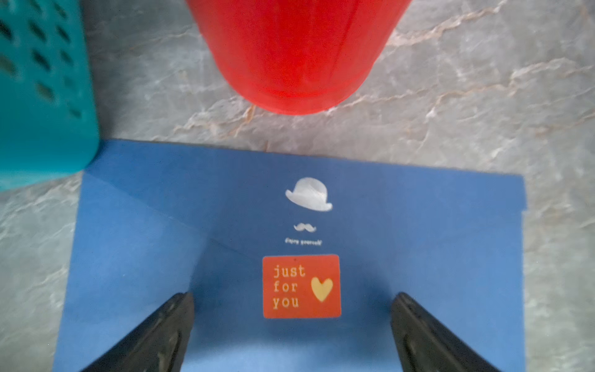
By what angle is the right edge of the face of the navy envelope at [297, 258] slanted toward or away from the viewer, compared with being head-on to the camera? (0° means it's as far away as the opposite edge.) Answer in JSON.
{"direction": "away", "degrees": 4}
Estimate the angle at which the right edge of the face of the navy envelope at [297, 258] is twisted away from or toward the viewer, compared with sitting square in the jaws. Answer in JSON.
{"direction": "away", "degrees": 2}
